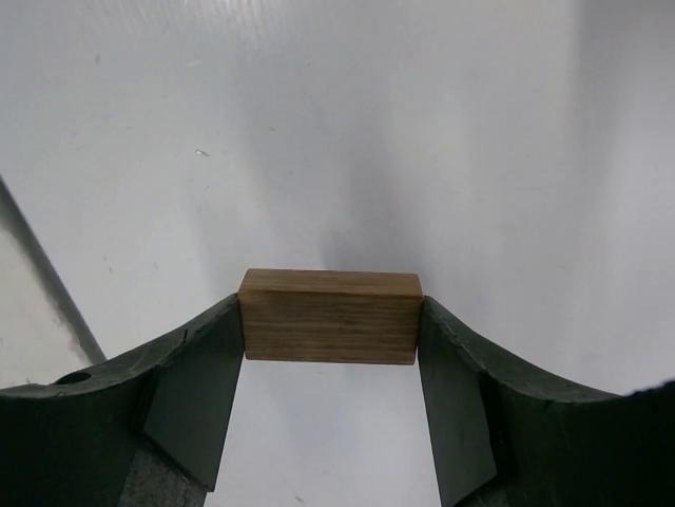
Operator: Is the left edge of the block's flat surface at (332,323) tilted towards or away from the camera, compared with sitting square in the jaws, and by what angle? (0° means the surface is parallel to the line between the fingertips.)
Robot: 0°
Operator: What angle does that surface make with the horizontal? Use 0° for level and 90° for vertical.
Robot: 3°
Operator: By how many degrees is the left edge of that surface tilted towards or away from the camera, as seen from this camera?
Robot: 2° away
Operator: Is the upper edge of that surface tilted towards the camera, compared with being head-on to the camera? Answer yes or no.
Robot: Yes
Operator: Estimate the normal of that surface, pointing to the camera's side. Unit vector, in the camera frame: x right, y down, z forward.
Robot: [-0.02, 0.44, -0.90]
